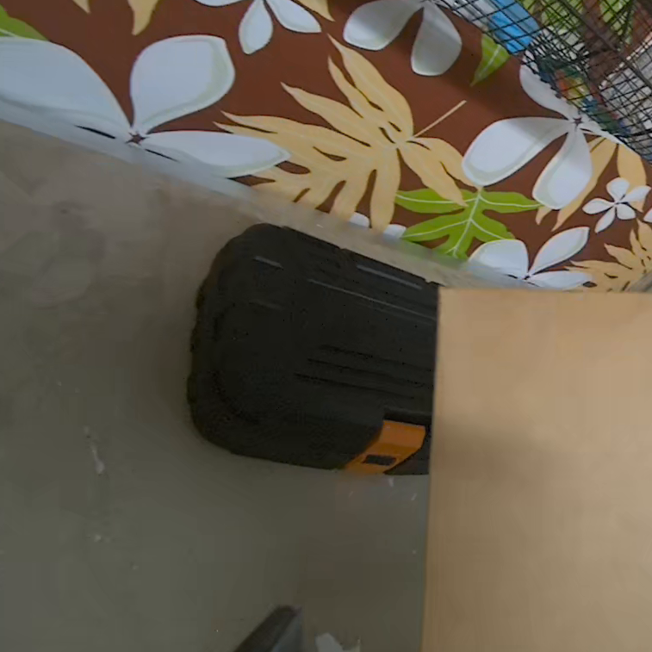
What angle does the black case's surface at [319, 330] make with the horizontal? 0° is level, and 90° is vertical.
1 degree
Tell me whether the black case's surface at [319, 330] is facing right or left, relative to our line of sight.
right
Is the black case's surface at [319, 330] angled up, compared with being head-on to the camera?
yes
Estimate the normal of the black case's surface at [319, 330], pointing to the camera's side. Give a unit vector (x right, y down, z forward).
(0.52, -0.52, -0.68)
